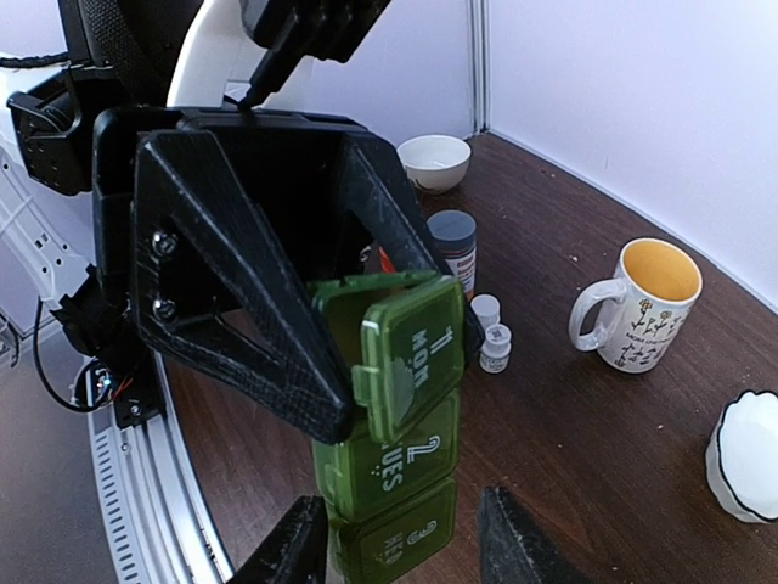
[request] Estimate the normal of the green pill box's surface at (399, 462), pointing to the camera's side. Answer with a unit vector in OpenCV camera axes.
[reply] x=0.66, y=0.13, z=-0.74
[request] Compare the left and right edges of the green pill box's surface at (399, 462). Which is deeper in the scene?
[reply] the right edge
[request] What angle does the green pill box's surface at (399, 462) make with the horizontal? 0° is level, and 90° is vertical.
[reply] 68°
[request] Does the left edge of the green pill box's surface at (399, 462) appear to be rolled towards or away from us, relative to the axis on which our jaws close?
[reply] towards
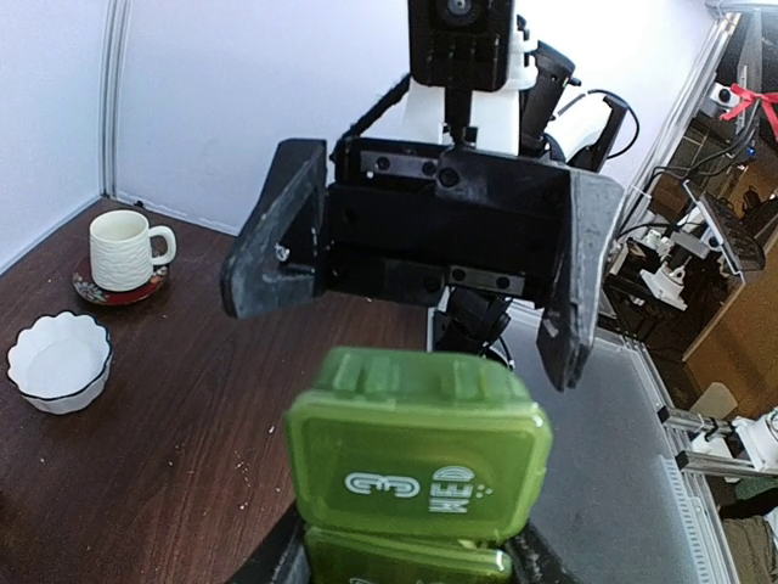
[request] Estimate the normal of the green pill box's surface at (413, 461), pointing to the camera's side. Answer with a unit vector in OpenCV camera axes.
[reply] x=-0.12, y=0.29, z=-0.95
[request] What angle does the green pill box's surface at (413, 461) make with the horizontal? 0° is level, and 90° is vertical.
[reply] 74°
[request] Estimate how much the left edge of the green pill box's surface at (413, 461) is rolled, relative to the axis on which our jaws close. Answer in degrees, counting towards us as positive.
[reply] -5
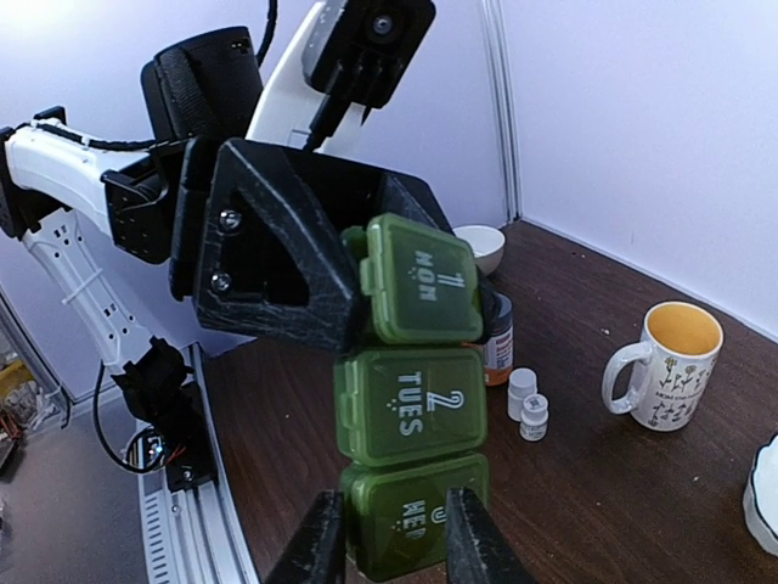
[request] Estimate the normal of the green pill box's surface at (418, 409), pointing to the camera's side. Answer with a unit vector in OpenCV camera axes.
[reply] x=0.53, y=-0.17, z=-0.83
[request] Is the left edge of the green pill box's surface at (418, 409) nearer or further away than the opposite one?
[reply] nearer
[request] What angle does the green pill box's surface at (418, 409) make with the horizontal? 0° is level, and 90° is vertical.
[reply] 61°
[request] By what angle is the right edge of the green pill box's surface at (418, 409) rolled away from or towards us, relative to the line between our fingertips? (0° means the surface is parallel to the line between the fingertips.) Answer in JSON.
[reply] {"direction": "away", "degrees": 34}
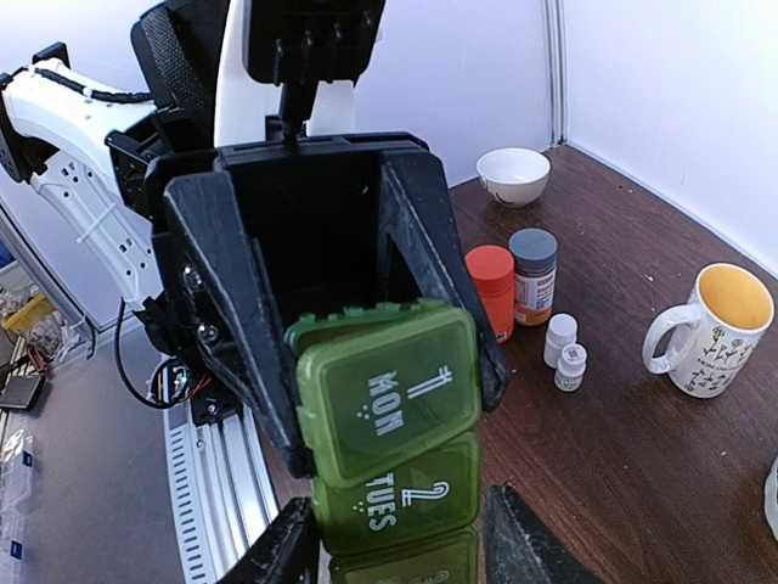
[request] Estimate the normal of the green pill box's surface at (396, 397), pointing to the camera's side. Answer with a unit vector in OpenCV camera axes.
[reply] x=0.56, y=0.02, z=-0.83
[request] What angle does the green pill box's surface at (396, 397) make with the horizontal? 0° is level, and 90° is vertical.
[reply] 64°
